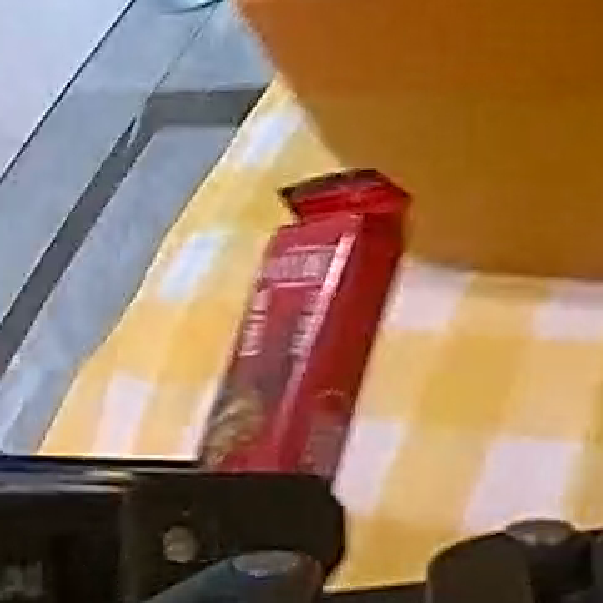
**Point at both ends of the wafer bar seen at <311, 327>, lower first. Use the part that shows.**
<265, 490> and <362, 166>

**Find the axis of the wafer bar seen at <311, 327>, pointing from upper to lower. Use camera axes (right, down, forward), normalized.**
(-0.29, 0.88, -0.37)

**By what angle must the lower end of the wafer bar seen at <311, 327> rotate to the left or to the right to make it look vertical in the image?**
Turn it right by 17 degrees

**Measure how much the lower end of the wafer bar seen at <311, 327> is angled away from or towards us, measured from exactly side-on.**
Towards by 21 degrees

